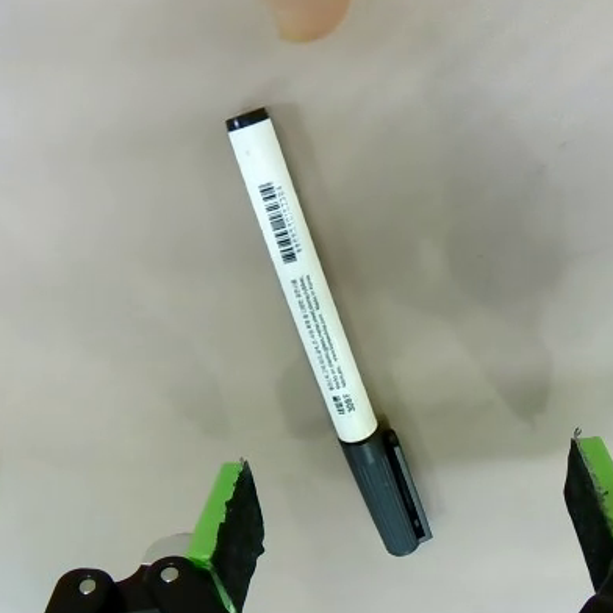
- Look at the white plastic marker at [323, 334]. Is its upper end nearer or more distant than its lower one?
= nearer
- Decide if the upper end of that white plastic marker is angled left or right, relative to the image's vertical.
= left
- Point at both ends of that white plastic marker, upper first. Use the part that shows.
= [244, 113] and [409, 553]
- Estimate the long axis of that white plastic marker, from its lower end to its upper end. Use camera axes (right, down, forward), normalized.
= [-0.33, -0.88, -0.35]
